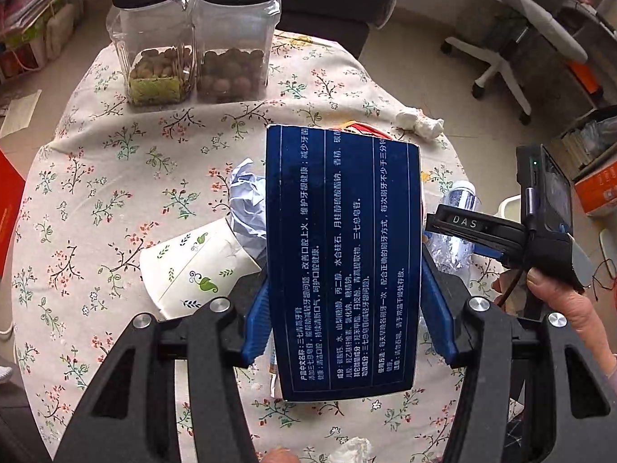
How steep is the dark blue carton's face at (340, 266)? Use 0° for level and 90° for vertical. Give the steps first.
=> Normal (right, down, forward): [0.06, 0.09, -0.99]
Up: [0.20, -0.35, -0.92]
Result: 27°
